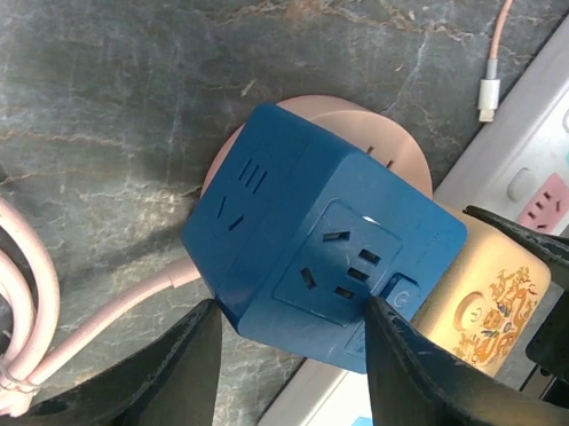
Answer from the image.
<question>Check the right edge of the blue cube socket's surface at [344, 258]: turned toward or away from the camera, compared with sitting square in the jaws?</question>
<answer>away from the camera</answer>
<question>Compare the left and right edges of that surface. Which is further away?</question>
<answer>the right edge</answer>
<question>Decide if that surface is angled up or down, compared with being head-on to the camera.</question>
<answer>down</answer>
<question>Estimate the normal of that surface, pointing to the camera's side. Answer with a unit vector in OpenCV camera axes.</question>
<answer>(0.41, 0.36, -0.84)</answer>
